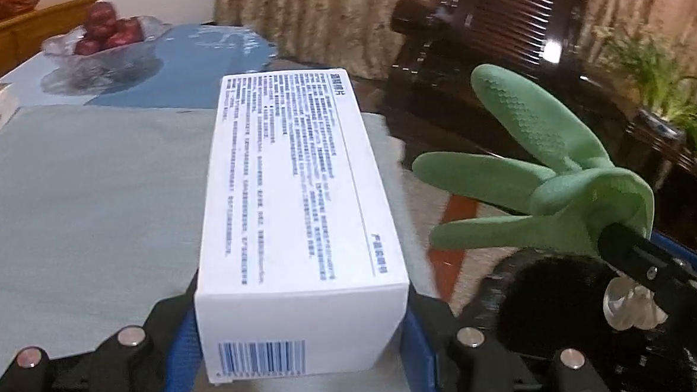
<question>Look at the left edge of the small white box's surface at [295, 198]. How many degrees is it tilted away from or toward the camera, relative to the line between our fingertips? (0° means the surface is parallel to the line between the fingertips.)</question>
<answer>1 degree away.</answer>
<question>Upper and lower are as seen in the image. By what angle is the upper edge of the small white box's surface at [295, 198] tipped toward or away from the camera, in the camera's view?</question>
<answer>39 degrees away.</answer>
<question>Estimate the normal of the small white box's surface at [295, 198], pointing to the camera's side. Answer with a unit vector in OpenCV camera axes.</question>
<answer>x=0.10, y=-0.63, z=-0.77</answer>
